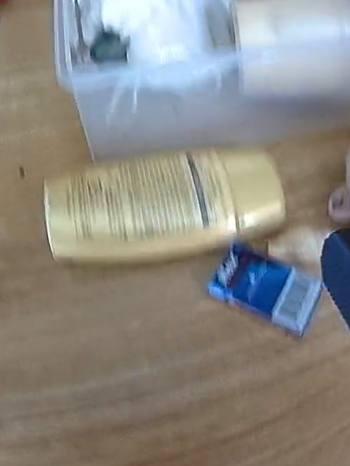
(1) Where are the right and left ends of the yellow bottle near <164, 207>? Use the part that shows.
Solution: <281, 183> and <46, 226>
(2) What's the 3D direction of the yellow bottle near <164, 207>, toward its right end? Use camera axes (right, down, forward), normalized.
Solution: [0.97, -0.19, 0.14]
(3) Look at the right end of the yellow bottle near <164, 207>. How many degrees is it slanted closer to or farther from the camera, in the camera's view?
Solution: farther by 8°
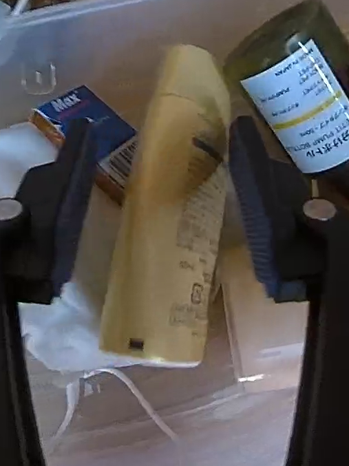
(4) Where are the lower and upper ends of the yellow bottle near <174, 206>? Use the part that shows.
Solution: <146, 362> and <199, 47>
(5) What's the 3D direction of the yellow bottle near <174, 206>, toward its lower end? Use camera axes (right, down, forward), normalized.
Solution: [-0.15, 0.97, -0.21]
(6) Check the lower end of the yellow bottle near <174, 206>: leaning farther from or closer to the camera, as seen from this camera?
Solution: closer
